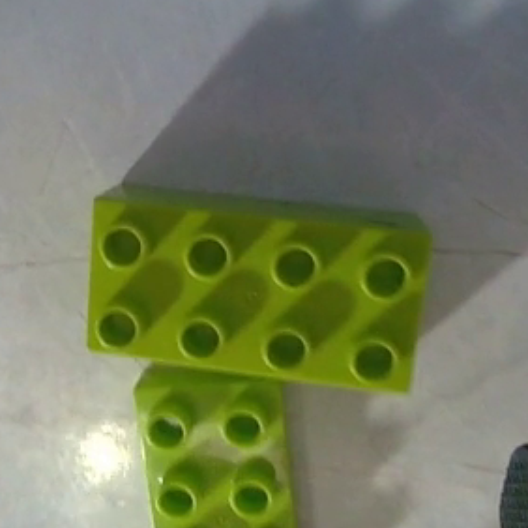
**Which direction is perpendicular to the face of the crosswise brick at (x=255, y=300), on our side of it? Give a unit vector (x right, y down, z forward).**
[-0.05, 0.20, -0.98]

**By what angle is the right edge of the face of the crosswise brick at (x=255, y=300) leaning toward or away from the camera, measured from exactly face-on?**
Toward by 3°

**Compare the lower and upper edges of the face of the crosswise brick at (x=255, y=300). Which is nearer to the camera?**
Upper

